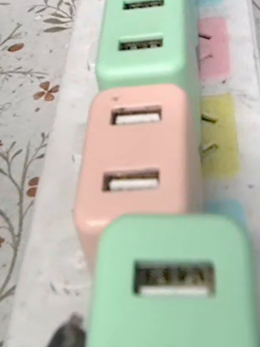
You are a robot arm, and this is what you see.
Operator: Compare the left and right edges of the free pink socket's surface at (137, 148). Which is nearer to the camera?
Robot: The right edge.
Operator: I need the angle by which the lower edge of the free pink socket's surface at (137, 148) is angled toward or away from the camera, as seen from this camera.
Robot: Toward the camera by 38°.
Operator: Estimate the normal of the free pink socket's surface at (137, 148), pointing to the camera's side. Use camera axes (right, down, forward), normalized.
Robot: x=-0.18, y=-0.58, z=-0.80
